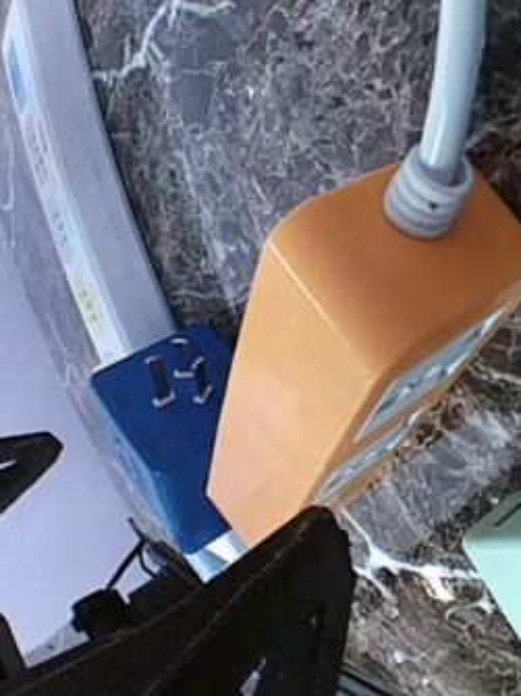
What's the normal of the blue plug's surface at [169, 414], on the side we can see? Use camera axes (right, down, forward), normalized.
[-0.05, -0.68, -0.73]
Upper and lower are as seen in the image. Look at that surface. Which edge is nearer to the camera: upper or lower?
lower
